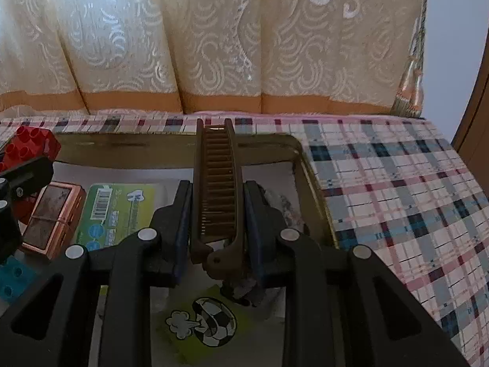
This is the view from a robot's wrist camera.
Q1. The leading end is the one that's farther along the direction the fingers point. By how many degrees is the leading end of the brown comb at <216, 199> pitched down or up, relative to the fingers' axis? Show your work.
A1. Ends: upper <216, 118>; lower <216, 278>
Axis, lower to upper (right, down, forward): [-0.07, -0.87, 0.49]
Fingers: [-0.11, -0.48, 0.87]
Result: Up by 32 deg.

